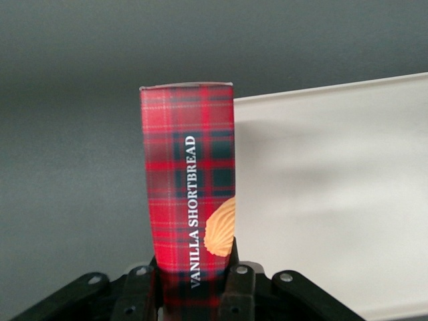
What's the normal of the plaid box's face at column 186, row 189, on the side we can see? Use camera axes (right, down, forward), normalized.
[-0.01, 0.10, -1.00]
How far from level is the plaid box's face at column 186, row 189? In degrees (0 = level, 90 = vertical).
5 degrees
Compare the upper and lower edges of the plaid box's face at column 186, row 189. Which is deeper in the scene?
the lower edge
